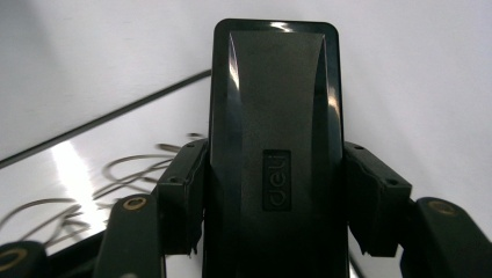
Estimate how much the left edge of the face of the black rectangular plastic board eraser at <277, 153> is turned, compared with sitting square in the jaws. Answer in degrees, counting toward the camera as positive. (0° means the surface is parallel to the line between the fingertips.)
1

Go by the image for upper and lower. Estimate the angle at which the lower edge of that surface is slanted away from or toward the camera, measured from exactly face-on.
toward by 5 deg

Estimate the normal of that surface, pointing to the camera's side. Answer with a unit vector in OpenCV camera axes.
(0.02, -0.14, -0.99)

